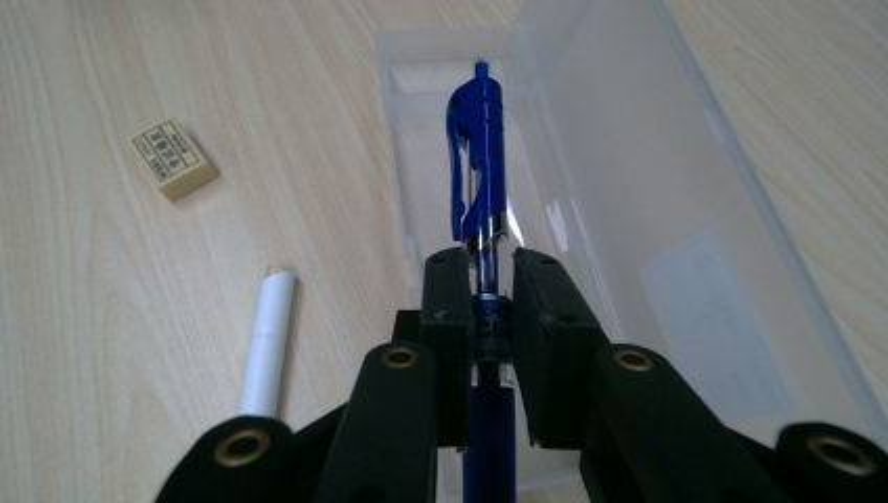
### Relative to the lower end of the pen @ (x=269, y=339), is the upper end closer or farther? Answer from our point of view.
farther

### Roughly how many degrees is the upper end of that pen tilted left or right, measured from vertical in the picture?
right by 10 degrees

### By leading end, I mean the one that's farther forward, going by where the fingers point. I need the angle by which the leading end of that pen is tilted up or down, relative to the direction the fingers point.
up by 50 degrees

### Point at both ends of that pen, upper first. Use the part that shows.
(x=281, y=268) and (x=256, y=416)

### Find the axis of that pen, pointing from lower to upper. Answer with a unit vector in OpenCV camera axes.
(0.03, -0.92, 0.38)

